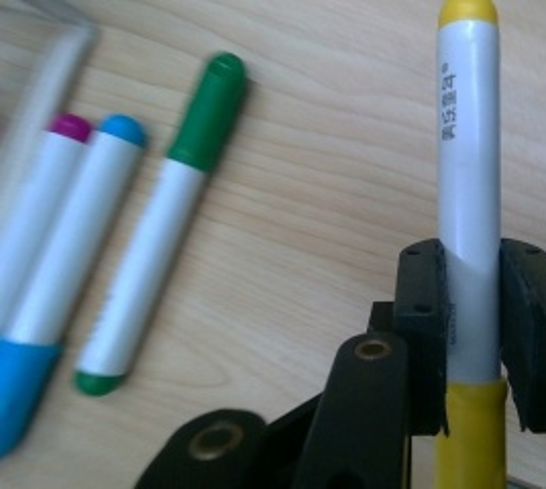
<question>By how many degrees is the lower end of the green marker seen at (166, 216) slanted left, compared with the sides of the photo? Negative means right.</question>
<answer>23</answer>
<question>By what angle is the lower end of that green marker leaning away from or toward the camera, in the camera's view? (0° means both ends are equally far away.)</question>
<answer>2° away</answer>
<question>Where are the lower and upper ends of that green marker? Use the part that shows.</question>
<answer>(93, 393) and (233, 56)</answer>
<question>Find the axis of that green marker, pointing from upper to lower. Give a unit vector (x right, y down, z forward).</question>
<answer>(-0.34, 0.94, 0.01)</answer>
